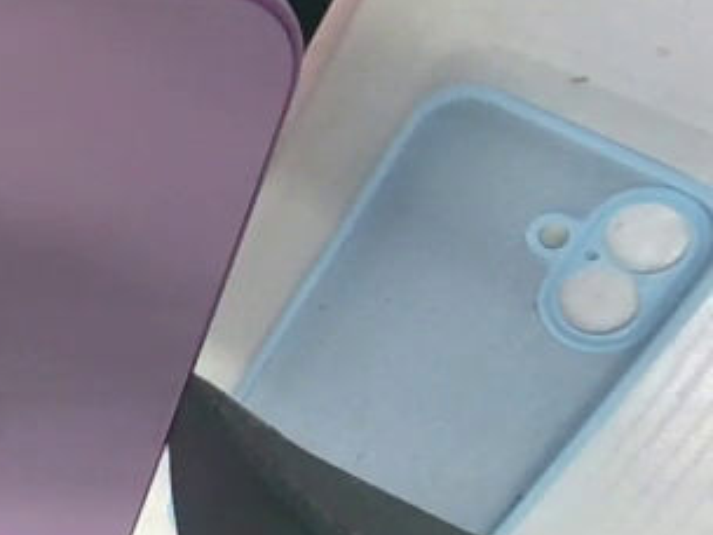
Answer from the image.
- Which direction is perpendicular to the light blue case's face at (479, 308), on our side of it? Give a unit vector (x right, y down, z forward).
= [-0.17, 0.08, -0.98]
